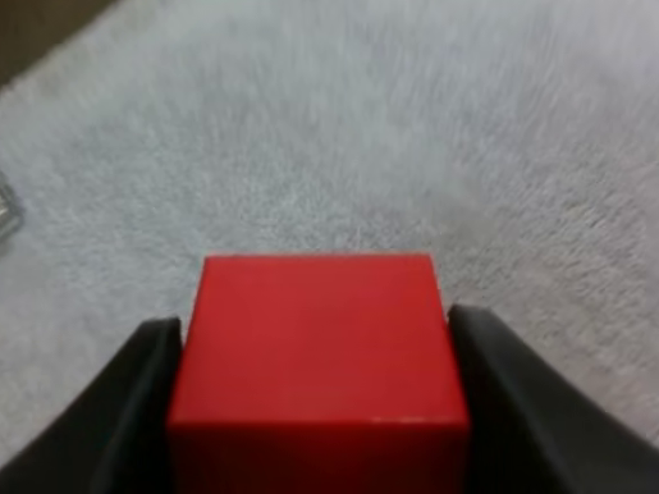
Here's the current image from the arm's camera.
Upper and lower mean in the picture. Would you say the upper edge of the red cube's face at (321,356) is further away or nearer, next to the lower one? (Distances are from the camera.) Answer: further away
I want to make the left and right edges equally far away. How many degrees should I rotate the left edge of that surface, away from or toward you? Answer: turn it 1° away from me
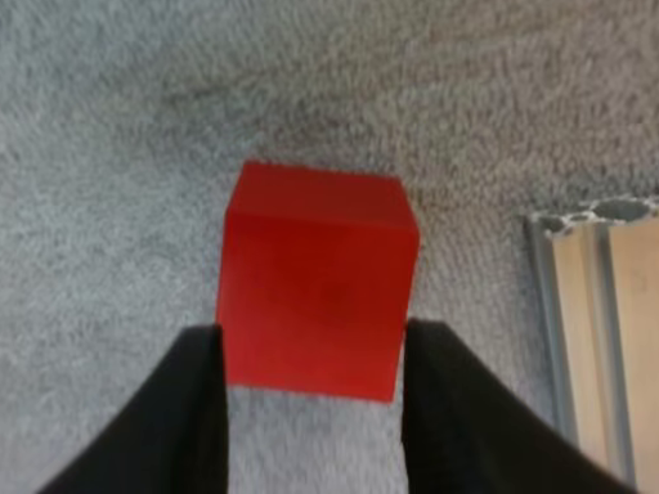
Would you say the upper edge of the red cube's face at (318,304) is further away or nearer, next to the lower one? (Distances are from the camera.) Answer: nearer
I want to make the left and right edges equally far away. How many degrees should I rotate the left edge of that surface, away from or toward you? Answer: turn it 1° away from me
